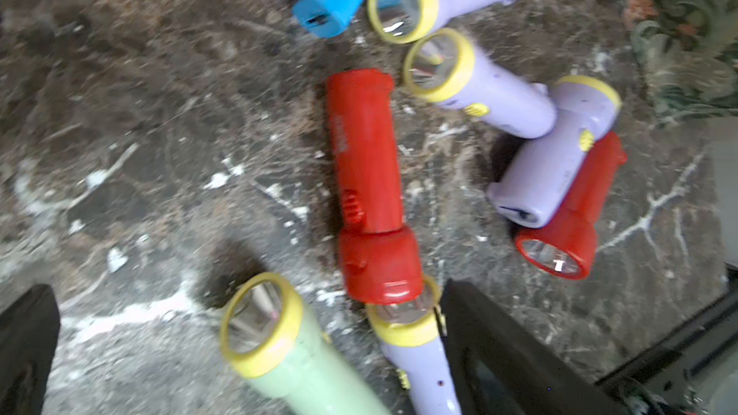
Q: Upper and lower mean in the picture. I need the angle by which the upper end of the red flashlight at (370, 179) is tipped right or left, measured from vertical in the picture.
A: Left by 7°
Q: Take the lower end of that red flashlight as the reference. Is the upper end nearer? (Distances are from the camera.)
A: Yep
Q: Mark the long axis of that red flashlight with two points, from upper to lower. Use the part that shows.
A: (357, 69) and (384, 304)
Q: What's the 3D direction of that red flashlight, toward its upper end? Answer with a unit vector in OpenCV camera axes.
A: (-0.08, -0.98, -0.19)
